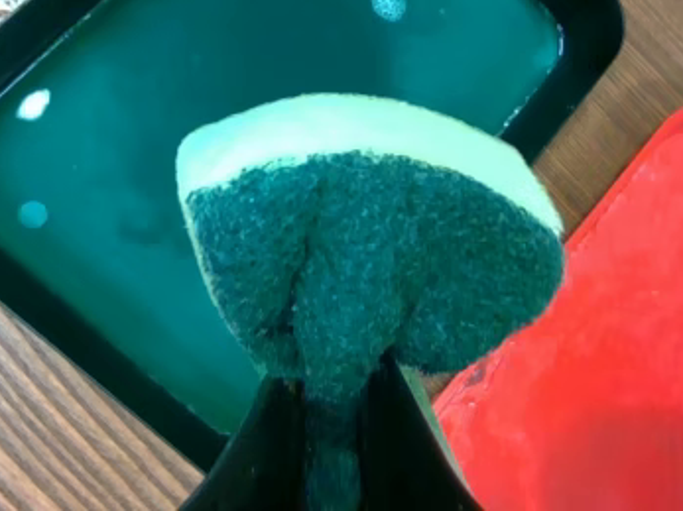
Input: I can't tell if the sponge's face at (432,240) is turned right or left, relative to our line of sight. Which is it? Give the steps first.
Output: Normal (right, down, forward): x=0.11, y=0.60, z=-0.79
Result: Right
